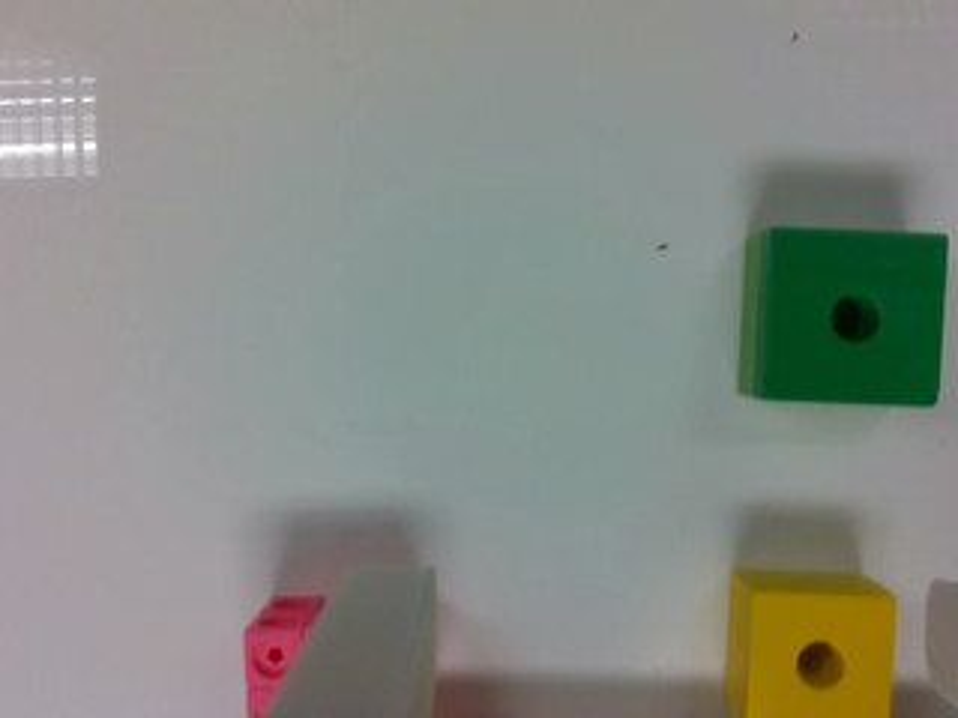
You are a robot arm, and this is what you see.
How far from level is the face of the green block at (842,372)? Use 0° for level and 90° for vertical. 1 deg.
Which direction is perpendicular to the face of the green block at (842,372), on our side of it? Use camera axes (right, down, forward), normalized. [0.02, 0.02, -1.00]
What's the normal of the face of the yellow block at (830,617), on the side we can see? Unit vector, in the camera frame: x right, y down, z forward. [-0.01, 0.01, -1.00]
